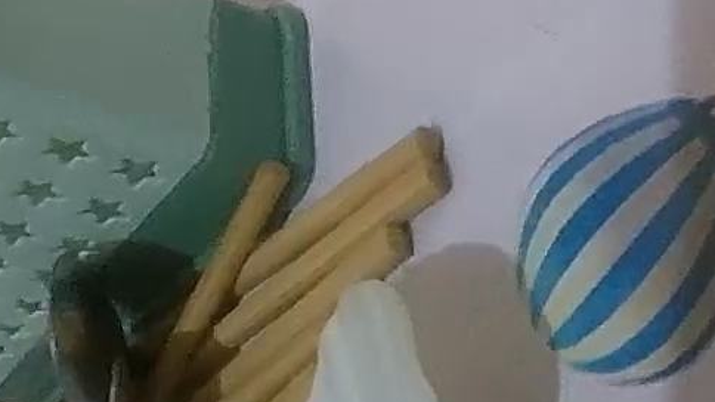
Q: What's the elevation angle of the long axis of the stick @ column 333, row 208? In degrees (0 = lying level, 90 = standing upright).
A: 3°
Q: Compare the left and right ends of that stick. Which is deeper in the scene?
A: left
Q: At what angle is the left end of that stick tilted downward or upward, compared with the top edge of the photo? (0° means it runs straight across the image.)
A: down by 38°
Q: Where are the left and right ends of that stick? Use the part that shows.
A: column 232, row 287 and column 436, row 129
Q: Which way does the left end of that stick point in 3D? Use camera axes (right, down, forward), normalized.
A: [-0.61, 0.46, 0.64]
